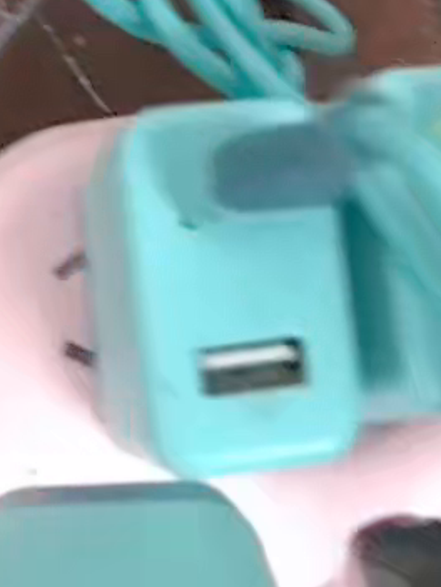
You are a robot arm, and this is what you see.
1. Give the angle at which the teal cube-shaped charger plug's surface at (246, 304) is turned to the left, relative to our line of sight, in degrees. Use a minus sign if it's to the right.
-13
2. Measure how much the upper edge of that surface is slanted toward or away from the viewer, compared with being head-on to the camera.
1 degree away
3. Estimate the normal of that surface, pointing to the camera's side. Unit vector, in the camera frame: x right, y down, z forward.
(0.20, -0.03, -0.98)
